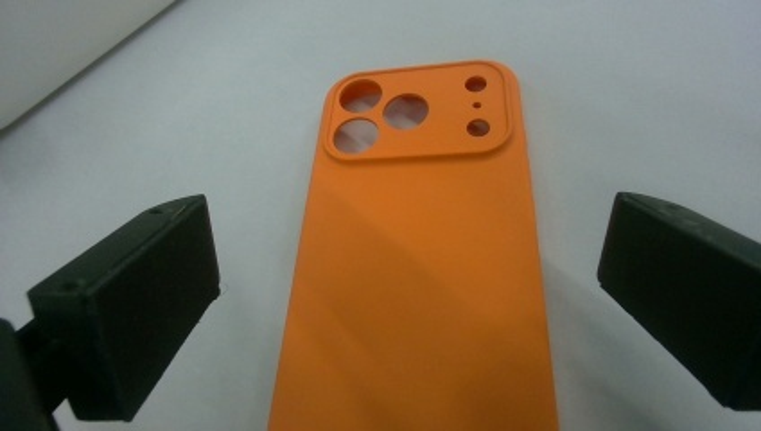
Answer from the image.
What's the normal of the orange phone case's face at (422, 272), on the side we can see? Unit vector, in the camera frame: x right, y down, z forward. (-0.19, -0.45, -0.87)
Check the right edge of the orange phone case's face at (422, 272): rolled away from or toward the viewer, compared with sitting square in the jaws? Toward
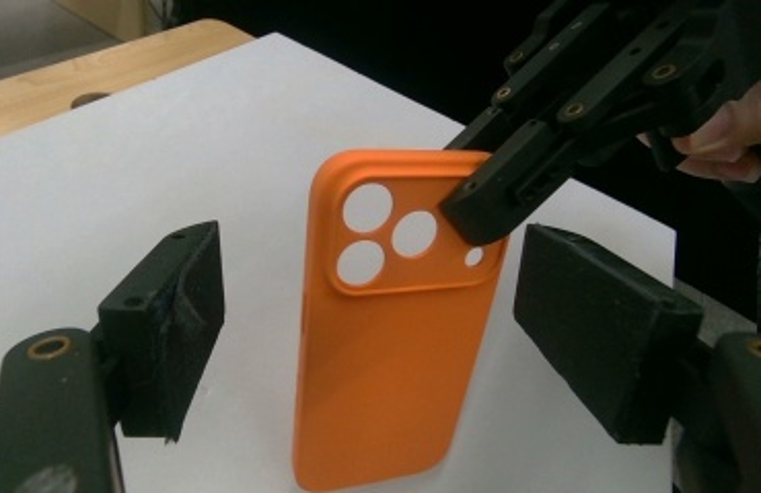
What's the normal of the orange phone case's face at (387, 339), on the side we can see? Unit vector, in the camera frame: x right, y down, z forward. (0.36, 0.44, -0.82)
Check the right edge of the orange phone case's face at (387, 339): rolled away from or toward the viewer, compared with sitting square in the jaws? Away
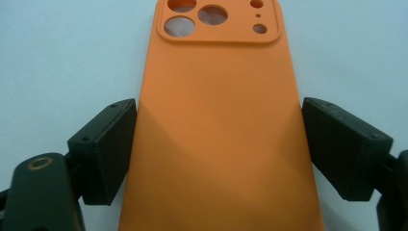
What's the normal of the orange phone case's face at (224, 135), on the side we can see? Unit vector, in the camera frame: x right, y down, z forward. (0.01, -0.41, -0.91)
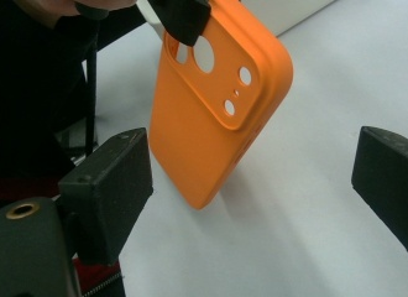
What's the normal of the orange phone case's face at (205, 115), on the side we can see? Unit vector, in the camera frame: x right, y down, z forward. (-0.75, 0.41, -0.51)
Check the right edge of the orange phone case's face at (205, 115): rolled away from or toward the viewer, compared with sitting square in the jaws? Toward
